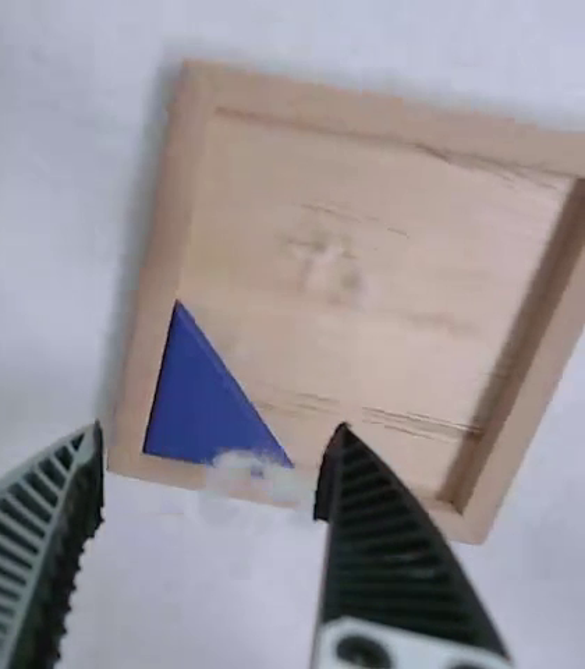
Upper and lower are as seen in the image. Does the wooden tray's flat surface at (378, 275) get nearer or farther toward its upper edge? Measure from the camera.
nearer
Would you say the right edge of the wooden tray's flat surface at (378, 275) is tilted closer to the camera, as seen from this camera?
nope
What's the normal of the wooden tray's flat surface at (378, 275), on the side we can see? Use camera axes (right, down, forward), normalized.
[0.19, 0.35, -0.92]
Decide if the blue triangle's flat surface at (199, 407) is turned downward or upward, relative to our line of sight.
down
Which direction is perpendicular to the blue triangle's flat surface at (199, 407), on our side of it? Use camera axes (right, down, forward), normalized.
[0.18, 0.33, -0.93]
